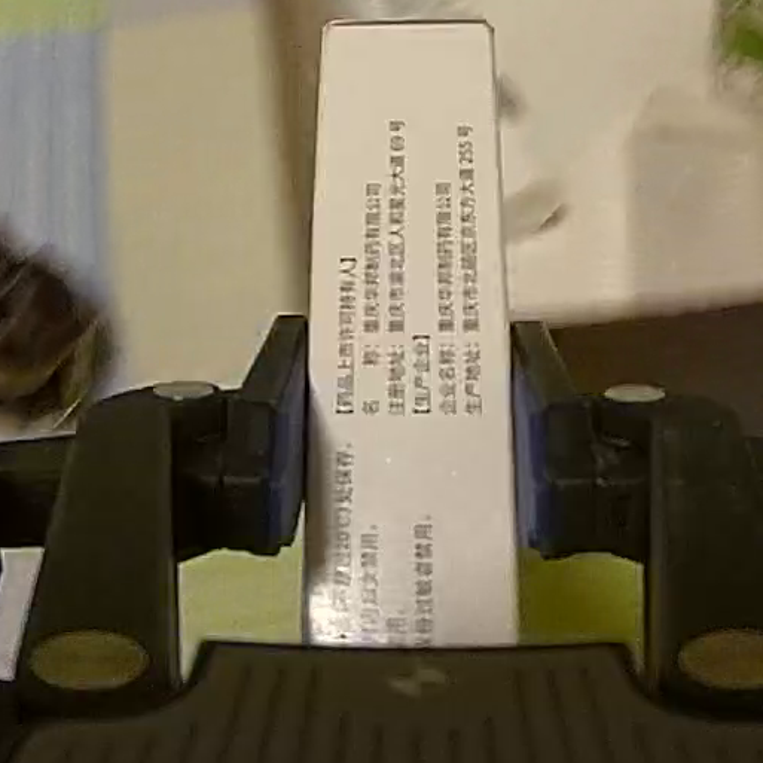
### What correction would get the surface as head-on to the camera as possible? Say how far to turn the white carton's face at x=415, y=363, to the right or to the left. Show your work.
Normal (right, down, forward): x=0.00, y=-0.26, z=-0.96
Result: Turn it to the left by 2°.

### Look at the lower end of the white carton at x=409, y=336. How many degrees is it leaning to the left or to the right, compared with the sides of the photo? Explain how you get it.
Ends: lower x=424, y=648; upper x=396, y=22
Result: To the right by 3°.

